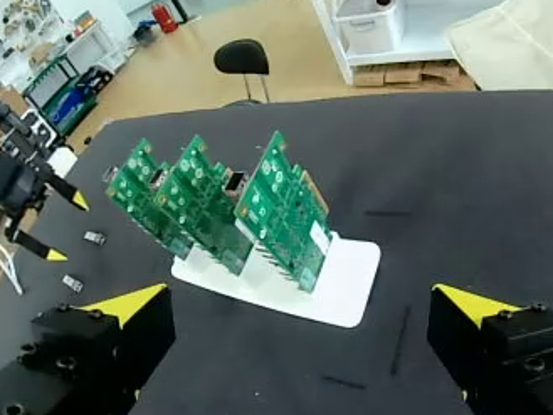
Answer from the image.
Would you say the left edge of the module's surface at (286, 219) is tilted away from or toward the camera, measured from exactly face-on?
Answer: Toward
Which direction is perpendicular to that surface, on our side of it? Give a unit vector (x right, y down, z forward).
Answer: x=0.82, y=0.09, z=-0.56
